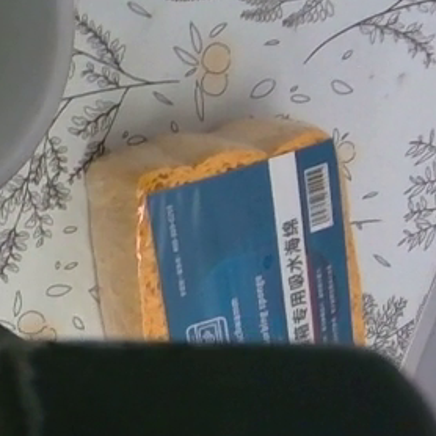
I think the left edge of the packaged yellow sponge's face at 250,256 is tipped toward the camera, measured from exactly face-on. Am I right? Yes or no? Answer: Yes
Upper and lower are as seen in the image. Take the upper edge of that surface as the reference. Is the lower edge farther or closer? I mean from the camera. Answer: Farther
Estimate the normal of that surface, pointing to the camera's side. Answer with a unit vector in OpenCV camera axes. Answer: x=0.58, y=0.28, z=-0.77
